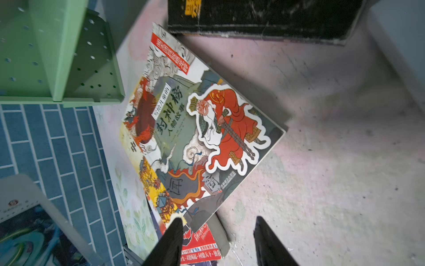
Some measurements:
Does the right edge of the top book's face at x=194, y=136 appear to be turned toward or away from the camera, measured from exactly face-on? toward
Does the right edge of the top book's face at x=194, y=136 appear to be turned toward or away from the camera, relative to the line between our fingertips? toward
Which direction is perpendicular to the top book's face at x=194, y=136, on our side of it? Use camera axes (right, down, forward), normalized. [-0.56, 0.04, -0.83]
